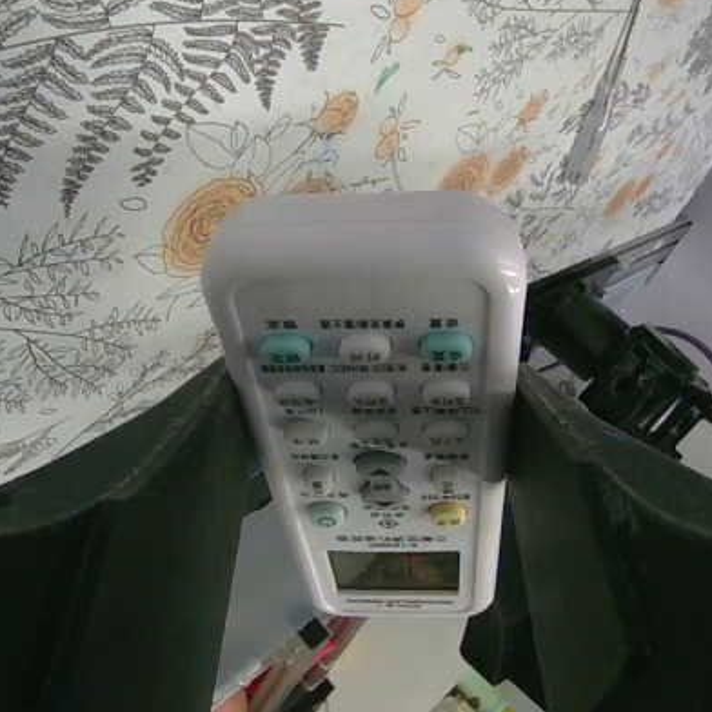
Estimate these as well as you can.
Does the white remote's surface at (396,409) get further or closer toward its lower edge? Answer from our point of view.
Further.
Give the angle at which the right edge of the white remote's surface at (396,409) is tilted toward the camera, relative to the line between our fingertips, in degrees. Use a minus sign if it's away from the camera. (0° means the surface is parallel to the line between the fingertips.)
2
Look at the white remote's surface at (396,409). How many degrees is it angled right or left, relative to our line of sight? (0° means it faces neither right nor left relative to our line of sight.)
Left by 2°.
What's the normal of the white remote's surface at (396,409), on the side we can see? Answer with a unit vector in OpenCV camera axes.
x=-0.06, y=0.76, z=-0.64
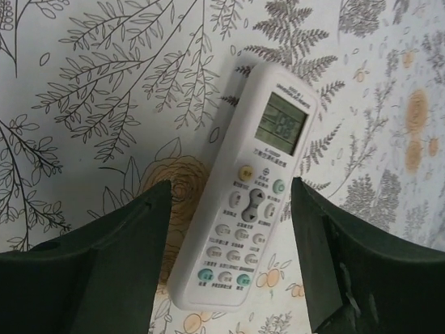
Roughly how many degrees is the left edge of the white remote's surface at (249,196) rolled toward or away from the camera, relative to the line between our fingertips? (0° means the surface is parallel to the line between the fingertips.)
Toward the camera by 33°.
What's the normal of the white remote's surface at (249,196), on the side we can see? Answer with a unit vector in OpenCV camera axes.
x=0.52, y=0.20, z=-0.83
